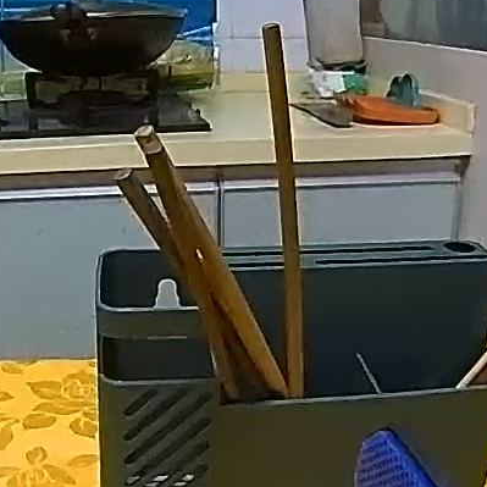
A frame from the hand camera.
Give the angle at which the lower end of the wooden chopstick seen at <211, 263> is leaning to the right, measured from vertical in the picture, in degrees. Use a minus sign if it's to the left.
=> 28
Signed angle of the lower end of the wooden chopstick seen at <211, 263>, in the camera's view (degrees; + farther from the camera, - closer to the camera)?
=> 45
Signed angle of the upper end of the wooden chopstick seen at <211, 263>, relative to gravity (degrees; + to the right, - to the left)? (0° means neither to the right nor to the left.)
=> -23
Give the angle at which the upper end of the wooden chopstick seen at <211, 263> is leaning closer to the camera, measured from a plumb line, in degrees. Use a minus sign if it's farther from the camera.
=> 27
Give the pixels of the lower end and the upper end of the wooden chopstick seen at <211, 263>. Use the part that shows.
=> <281, 397> and <137, 129>
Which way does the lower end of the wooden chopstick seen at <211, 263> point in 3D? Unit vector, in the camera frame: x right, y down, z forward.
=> [0.32, 0.66, 0.67]
